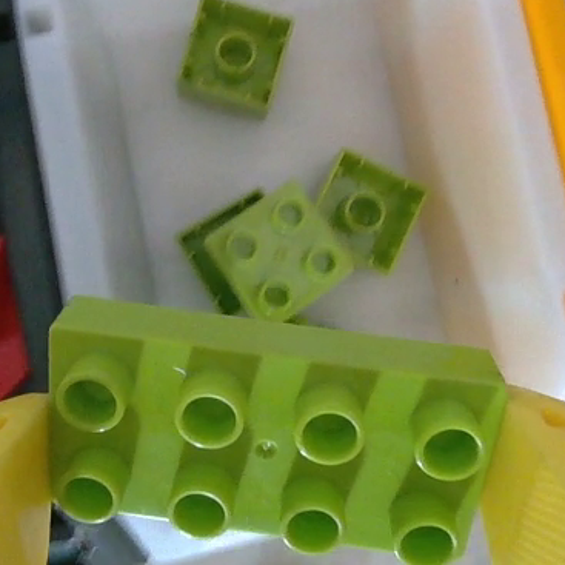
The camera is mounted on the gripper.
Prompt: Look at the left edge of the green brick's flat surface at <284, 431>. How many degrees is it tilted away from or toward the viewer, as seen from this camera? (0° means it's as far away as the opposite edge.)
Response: 0°

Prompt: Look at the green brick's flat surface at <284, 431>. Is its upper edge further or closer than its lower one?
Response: closer

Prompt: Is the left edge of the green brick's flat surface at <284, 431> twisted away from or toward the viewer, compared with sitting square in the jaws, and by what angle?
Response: 2° away

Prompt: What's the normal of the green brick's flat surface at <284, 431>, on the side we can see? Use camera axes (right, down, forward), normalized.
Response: (0.00, 0.38, -0.93)

